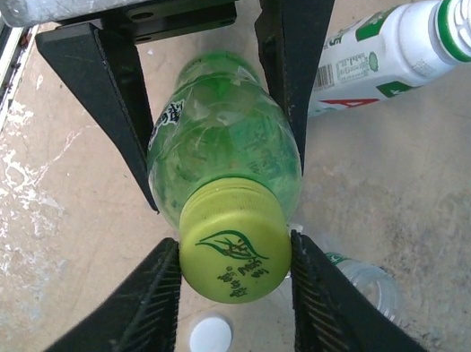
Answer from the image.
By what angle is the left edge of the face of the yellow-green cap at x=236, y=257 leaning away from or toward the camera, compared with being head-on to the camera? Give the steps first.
Normal (right, down, forward): x=0.05, y=0.47, z=-0.88
Result: 4 degrees toward
